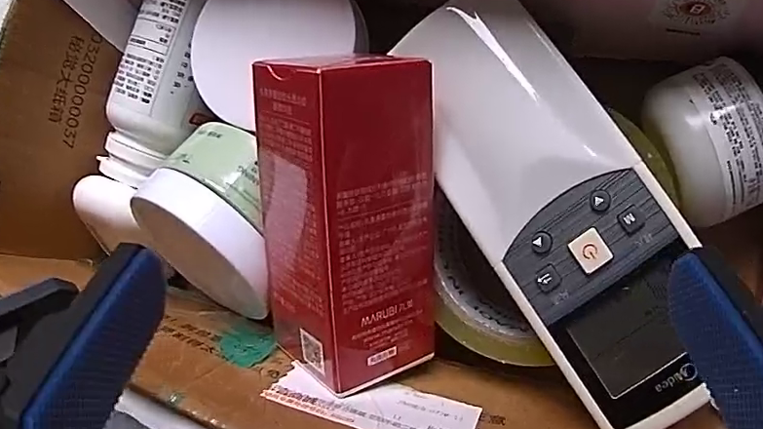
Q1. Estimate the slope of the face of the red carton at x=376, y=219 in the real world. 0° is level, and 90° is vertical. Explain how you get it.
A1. Normal (right, down, forward): (0.51, 0.26, -0.82)
Up: (-0.29, -0.02, -0.96)
Result: 51°.

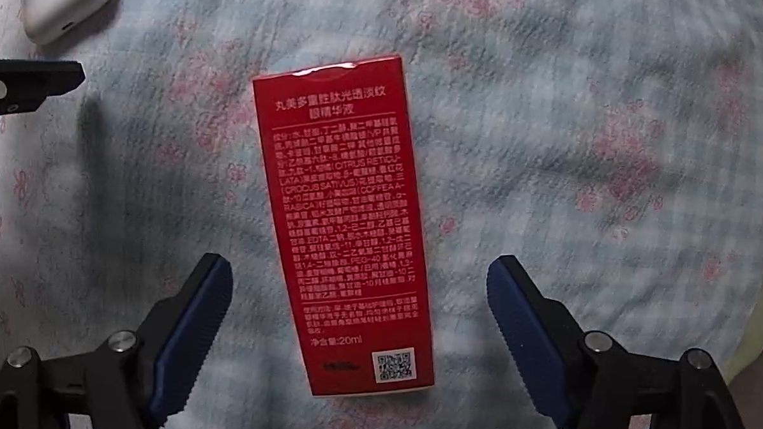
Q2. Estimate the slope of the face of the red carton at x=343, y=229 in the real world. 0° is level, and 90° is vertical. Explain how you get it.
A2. Normal (right, down, forward): (0.04, 0.20, -0.98)
Up: (0.08, 0.18, -0.98)
Result: 3°.

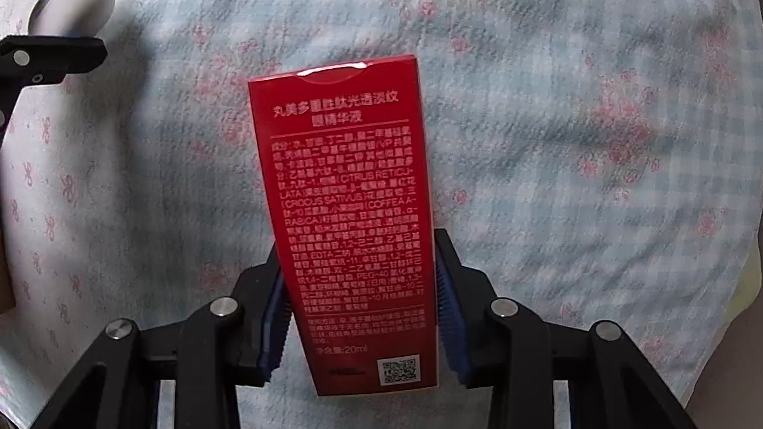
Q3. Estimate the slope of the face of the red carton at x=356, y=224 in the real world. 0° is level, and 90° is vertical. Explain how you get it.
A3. Normal (right, down, forward): (0.07, 0.34, -0.94)
Up: (0.03, 0.27, -0.96)
Result: 5°.

